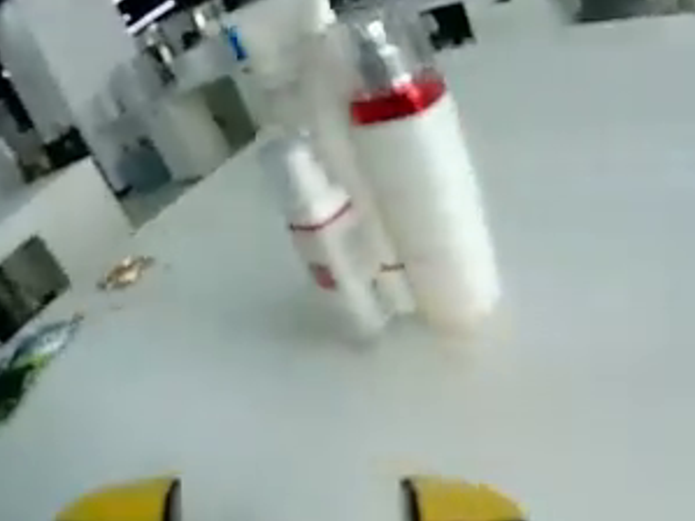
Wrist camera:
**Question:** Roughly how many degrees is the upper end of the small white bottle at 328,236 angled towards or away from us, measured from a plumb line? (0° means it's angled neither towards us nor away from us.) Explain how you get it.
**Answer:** Ends: upper 282,136; lower 372,337
Axis, lower to upper (right, down, forward): [-0.37, -0.86, -0.36]
Up: [-0.34, -0.80, -0.49]
Result: 8 degrees away.

